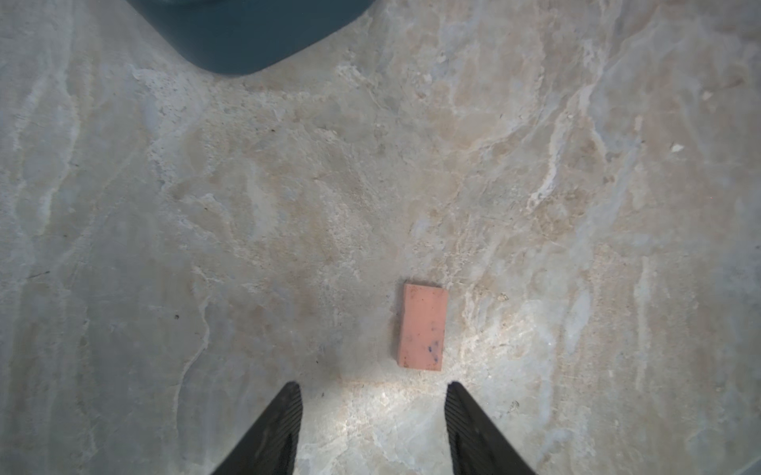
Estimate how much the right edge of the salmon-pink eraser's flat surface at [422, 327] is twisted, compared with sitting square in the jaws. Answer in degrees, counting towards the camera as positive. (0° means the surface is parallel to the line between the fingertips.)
-2

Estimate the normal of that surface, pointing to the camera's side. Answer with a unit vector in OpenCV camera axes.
x=0.06, y=-0.10, z=-0.99

